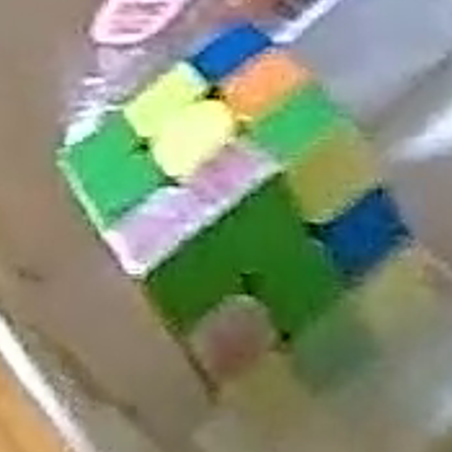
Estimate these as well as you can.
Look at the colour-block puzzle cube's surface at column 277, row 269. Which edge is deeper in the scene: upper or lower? the lower edge
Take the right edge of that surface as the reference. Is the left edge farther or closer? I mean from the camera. closer
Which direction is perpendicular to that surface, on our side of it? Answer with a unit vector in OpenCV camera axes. [0.36, 0.45, -0.82]
